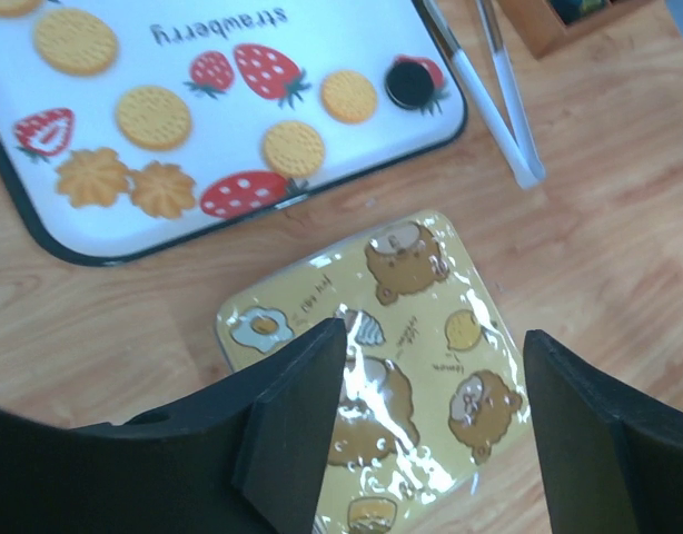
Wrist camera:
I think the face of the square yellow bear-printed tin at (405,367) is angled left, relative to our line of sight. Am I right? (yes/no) no
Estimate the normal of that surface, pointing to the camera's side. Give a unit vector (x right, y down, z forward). (0.21, -0.23, -0.95)
